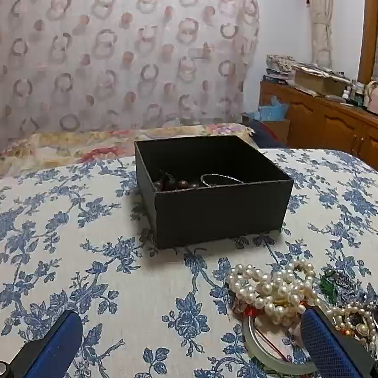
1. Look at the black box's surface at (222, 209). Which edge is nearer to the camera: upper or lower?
Upper.
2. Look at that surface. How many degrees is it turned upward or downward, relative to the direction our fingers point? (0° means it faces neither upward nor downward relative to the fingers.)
25° down.
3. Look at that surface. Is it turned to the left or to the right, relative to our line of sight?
Right.
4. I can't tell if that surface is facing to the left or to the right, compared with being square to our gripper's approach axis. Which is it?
Right.
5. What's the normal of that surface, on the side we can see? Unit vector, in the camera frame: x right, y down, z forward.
[0.28, 0.49, -0.82]
